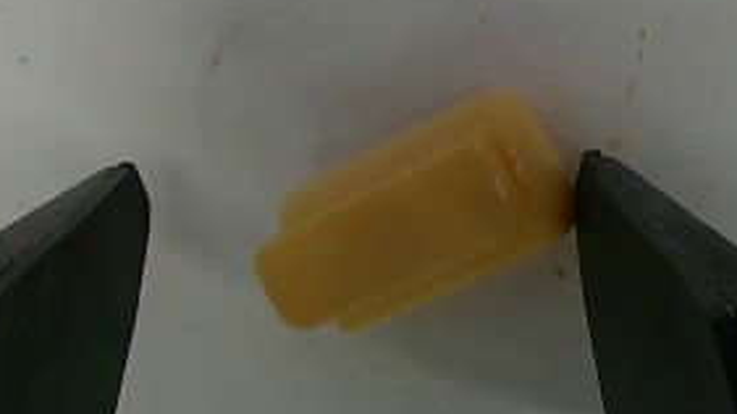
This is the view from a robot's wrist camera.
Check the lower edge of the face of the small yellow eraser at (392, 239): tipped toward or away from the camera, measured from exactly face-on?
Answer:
Away from the camera
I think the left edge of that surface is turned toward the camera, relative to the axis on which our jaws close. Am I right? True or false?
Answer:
False
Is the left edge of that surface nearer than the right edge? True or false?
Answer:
False
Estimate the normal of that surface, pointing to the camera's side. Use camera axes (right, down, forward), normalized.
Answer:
[-0.22, 0.28, -0.93]
